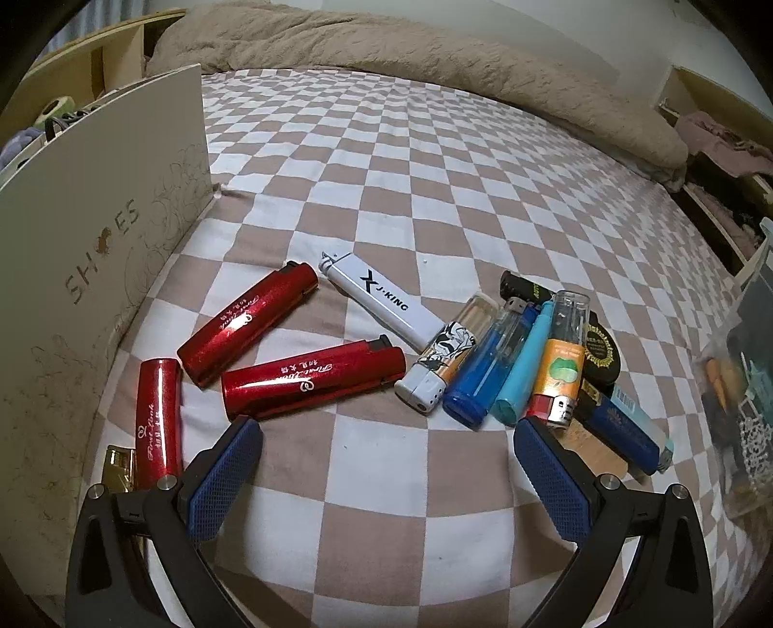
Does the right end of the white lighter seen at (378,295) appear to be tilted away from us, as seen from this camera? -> no
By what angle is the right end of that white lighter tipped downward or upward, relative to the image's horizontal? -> down by 37 deg
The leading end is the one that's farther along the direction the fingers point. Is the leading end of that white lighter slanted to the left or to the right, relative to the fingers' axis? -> left
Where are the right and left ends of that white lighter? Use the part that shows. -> (434,337) and (322,253)
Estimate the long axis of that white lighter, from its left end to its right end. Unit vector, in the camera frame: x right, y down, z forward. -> (0.77, 0.59, -0.25)
